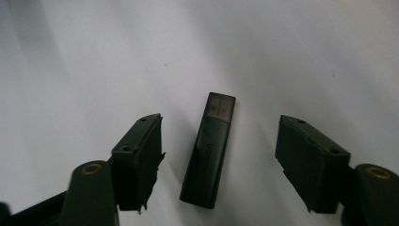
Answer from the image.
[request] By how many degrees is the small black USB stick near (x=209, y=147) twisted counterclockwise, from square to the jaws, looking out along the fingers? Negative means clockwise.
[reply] -17
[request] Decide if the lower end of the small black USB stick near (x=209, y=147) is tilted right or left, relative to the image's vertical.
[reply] Left
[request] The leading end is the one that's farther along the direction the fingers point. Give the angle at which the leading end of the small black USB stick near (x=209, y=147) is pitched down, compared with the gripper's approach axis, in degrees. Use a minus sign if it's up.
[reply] -55
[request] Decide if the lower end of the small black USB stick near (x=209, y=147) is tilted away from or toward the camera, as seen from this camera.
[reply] Toward
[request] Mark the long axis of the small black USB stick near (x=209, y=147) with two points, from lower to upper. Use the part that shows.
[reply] (x=195, y=204) and (x=222, y=94)
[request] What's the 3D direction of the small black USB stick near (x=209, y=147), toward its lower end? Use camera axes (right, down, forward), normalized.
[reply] (-0.25, 0.93, -0.28)
